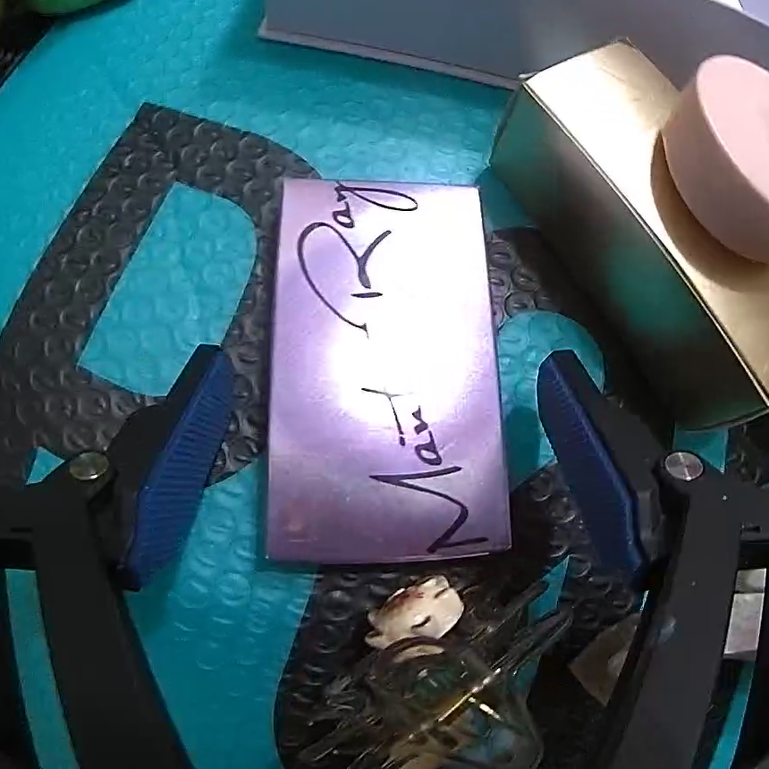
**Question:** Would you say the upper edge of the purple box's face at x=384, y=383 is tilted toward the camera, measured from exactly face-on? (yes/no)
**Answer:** No.

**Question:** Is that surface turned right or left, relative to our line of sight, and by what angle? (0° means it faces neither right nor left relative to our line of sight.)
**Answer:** 7 degrees right.

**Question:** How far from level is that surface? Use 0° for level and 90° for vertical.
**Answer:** 4 degrees.

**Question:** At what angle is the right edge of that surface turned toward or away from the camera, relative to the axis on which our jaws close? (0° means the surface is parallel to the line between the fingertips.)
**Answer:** 5 degrees away from the camera.

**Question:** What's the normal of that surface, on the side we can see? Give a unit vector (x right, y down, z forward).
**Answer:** x=0.11, y=-0.14, z=-0.98

